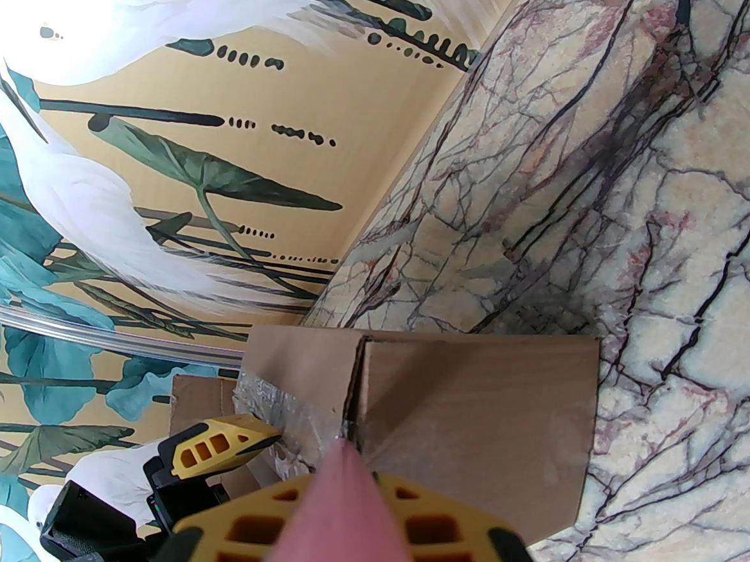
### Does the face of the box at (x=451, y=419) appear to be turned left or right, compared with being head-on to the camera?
Right

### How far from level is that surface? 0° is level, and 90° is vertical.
86 degrees

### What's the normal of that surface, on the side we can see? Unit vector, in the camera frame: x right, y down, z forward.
x=0.39, y=-0.07, z=-0.92

